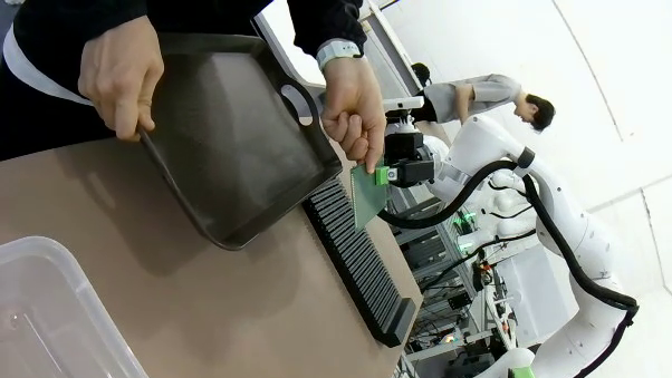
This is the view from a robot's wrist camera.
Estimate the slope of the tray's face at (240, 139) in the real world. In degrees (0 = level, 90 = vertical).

6 degrees

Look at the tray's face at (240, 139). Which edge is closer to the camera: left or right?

The left edge

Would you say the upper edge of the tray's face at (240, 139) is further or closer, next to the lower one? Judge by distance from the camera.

Further

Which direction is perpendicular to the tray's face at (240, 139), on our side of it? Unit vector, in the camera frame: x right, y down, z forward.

x=0.81, y=-0.36, z=-0.47

